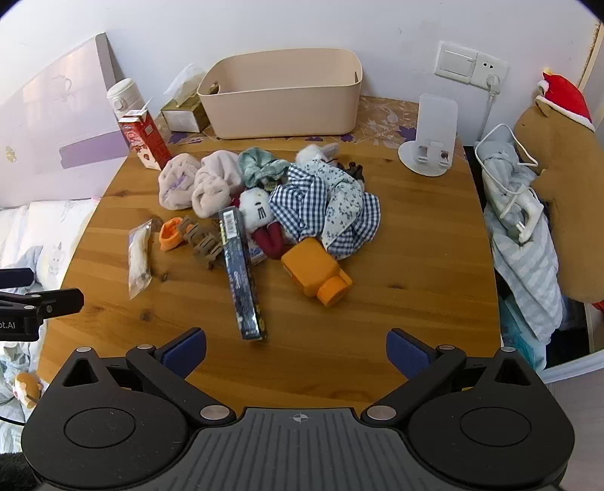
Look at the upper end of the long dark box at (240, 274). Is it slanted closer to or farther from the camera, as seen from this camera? farther
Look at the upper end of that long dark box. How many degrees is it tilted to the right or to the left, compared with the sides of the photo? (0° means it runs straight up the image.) 11° left
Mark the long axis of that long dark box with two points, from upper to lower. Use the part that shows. (228, 206) and (254, 341)
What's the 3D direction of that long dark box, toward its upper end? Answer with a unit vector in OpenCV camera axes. [-0.22, -0.95, 0.24]
